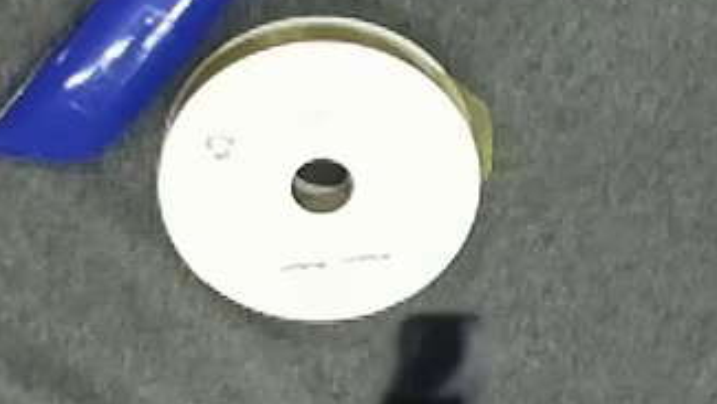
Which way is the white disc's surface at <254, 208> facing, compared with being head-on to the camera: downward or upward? Downward.
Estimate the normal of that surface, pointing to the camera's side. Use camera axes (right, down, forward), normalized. x=0.03, y=0.49, z=-0.87
